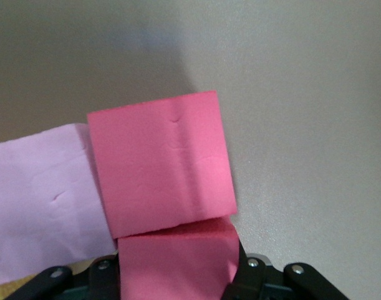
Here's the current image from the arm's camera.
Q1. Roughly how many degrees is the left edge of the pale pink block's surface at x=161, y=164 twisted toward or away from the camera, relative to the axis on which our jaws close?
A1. 1 deg toward.

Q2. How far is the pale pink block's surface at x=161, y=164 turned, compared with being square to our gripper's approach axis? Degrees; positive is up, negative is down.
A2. 5

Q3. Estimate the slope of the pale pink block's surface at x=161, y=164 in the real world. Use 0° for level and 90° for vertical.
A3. 1 deg.

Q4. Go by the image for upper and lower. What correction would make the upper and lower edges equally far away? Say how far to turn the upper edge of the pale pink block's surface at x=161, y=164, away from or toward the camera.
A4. Turn it 5 deg away from the camera.

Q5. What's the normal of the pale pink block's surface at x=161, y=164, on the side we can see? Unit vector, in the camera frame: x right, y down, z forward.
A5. x=-0.02, y=0.03, z=-1.00

